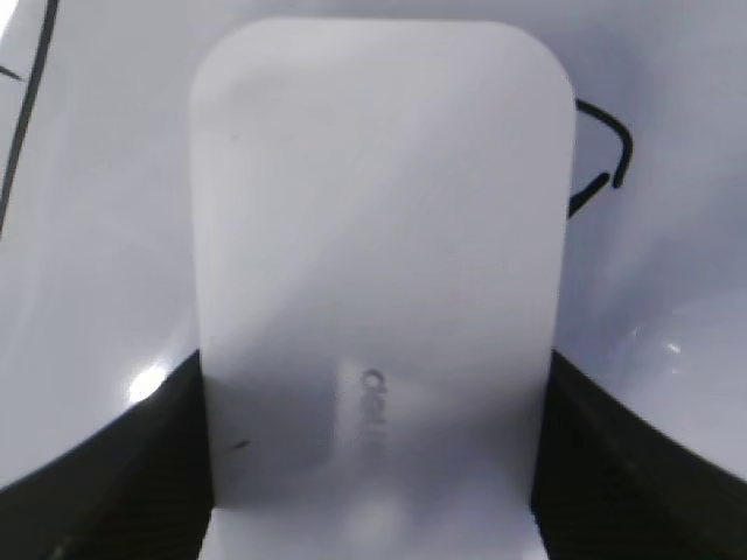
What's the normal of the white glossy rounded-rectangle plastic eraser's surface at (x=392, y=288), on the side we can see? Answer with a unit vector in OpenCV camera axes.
[0.00, 0.33, -0.94]
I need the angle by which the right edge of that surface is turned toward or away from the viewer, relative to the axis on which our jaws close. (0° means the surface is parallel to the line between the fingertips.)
toward by 2 degrees
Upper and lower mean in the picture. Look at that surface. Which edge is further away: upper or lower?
lower
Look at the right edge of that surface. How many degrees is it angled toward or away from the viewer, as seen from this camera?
away by 2 degrees
